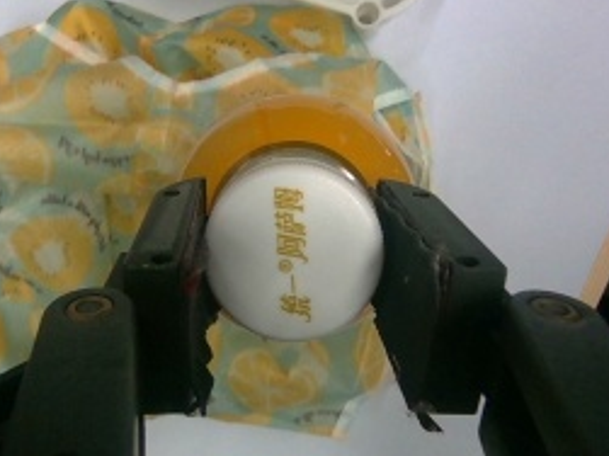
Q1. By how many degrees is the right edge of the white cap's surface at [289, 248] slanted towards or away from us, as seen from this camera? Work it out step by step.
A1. Normal (right, down, forward): (0.03, 0.24, -0.97)
Result: 0 deg

